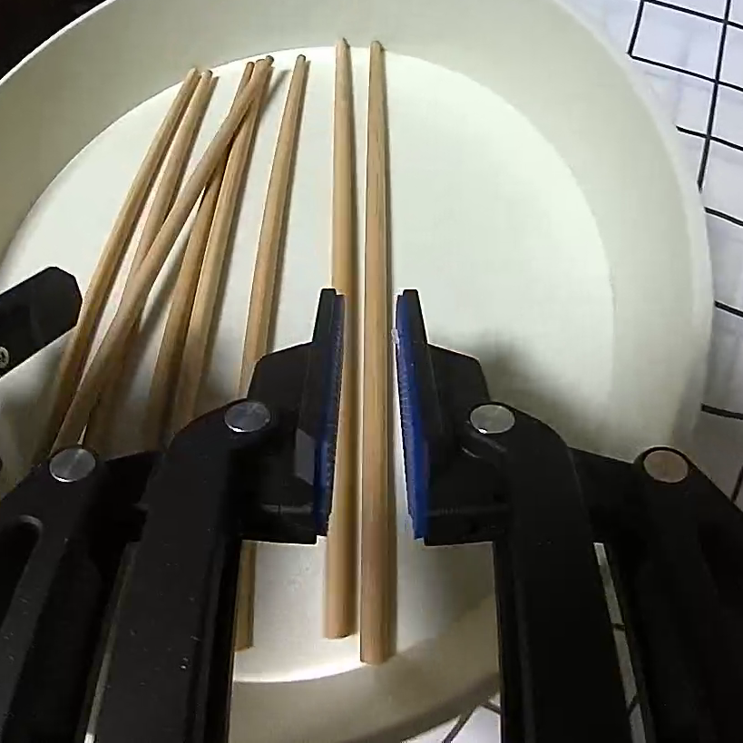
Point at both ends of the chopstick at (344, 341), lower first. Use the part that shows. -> (349, 638) and (344, 39)
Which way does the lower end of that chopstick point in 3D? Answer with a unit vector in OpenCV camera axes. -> x=0.03, y=0.95, z=-0.32
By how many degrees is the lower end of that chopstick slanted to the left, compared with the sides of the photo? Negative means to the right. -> 0
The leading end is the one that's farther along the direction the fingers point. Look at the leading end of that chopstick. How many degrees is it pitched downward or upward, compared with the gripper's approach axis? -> Up by 37 degrees.
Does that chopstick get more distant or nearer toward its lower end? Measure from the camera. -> Nearer.
